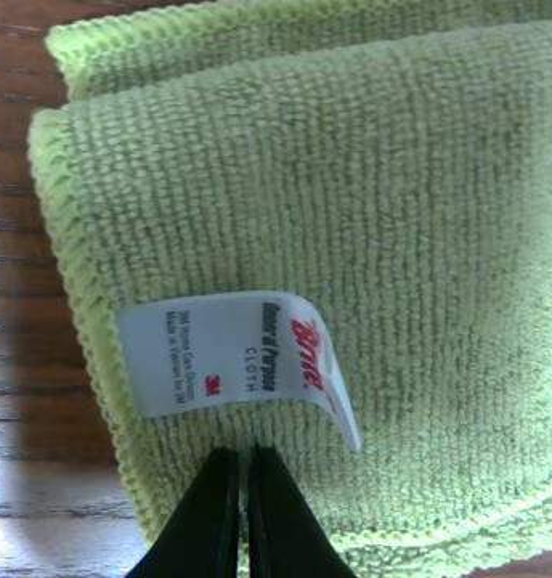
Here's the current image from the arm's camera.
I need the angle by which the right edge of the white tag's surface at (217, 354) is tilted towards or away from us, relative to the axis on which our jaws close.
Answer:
Away from us by 7°
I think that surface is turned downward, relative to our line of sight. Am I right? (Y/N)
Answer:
Y
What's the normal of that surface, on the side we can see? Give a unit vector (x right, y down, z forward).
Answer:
x=0.17, y=0.34, z=-0.92
